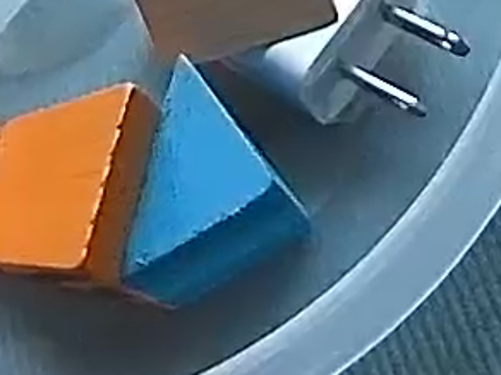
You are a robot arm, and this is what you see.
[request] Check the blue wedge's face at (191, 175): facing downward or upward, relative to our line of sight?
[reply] Up.
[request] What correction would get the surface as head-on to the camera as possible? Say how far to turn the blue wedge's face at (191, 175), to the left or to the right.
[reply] Turn it right by 16°.
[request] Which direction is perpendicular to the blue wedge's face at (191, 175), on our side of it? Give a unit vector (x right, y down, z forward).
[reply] [-0.23, -0.23, -0.94]
